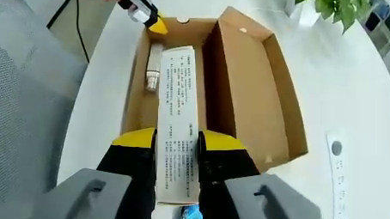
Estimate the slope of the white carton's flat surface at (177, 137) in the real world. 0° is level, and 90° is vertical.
10°

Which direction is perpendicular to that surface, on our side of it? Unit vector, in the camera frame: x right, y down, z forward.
[-0.02, -0.27, -0.96]

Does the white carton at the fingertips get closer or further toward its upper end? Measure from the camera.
further

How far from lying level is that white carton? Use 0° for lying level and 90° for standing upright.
7°

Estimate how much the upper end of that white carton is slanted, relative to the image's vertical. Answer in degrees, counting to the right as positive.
2

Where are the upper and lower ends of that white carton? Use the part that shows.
(180, 45) and (175, 203)

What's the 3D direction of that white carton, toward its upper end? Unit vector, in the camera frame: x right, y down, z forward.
[-0.01, -0.96, 0.27]

